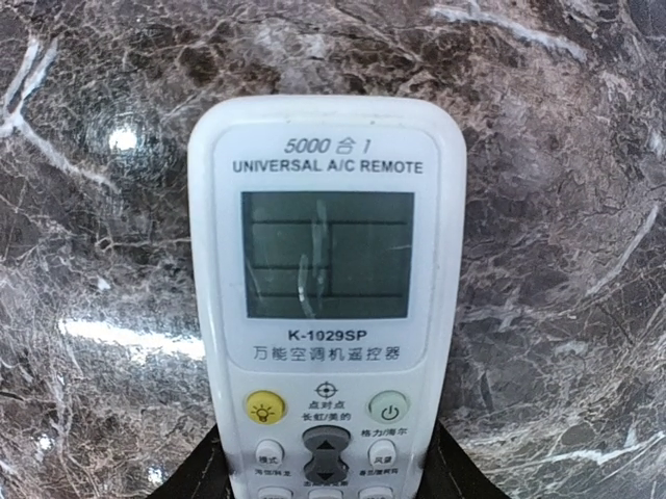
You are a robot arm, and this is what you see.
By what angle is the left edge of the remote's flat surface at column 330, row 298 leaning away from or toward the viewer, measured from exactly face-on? toward the viewer by 1°
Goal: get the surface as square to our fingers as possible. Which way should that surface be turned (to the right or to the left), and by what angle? 0°
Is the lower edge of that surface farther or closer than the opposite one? farther
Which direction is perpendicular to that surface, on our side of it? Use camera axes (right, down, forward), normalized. x=0.02, y=0.24, z=-0.97
